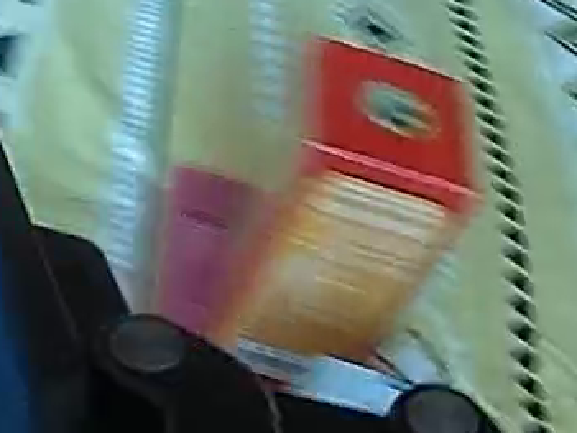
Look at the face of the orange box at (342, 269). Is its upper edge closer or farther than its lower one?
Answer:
Closer.
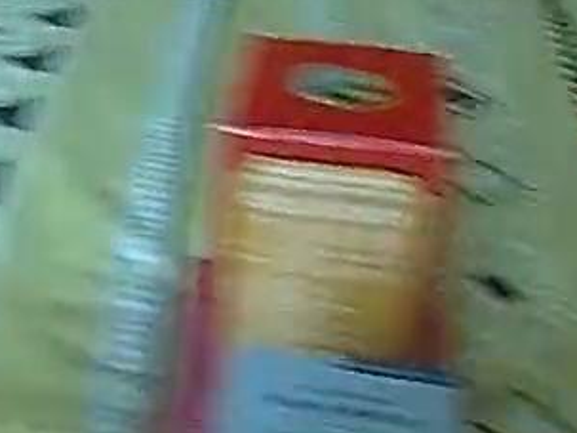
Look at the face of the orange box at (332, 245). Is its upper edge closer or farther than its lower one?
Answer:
Closer.
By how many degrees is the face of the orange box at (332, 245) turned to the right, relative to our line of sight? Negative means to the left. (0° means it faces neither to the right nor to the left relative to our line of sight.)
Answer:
-2
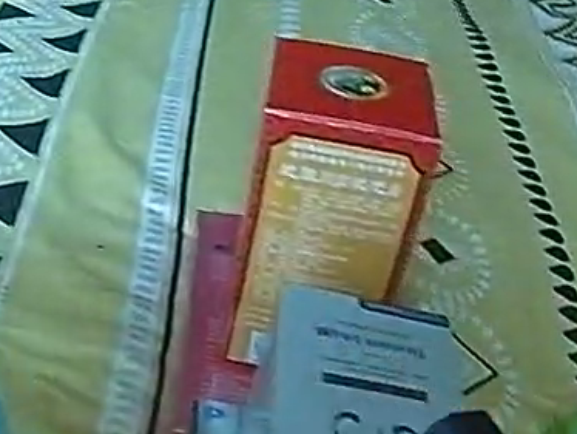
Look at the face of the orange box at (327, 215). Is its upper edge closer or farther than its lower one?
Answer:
Closer.
